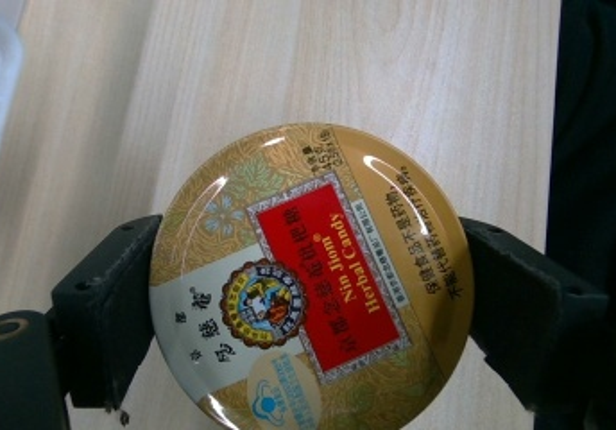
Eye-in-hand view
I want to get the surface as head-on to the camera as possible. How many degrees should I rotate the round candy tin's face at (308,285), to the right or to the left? turn it 6° left
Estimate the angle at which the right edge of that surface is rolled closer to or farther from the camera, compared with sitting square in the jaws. 0°
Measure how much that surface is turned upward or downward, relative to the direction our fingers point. 21° up
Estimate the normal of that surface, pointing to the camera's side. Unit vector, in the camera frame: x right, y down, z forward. (0.10, -0.04, -0.99)
